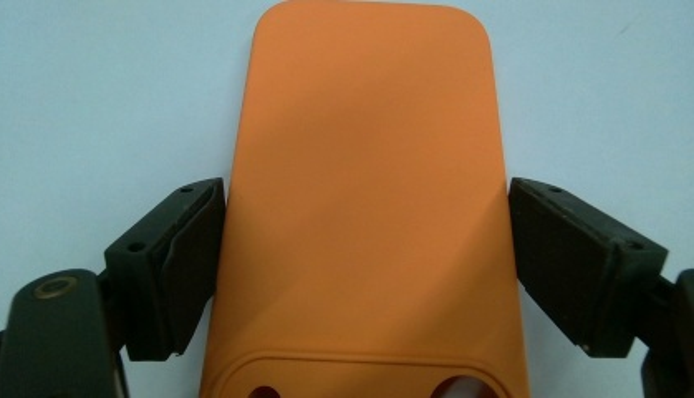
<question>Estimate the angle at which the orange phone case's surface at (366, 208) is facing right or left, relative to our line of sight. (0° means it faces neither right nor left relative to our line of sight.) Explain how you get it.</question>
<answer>Normal (right, down, forward): [0.02, -0.33, -0.94]
Result: 4 degrees right</answer>
